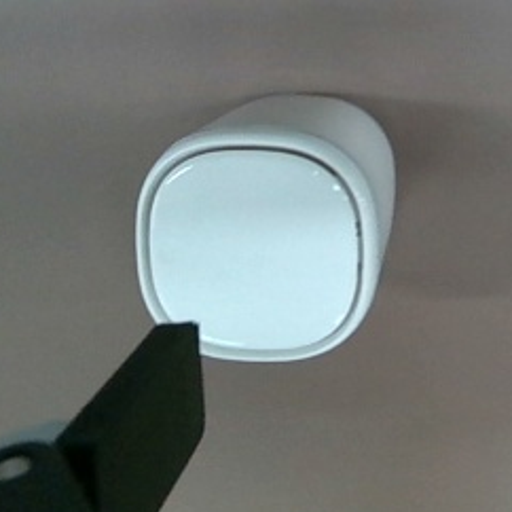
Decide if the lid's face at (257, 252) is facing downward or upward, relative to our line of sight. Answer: down
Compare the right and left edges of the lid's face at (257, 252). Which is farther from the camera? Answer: left
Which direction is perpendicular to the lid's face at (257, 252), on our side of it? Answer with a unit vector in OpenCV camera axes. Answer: x=-0.26, y=0.37, z=-0.89
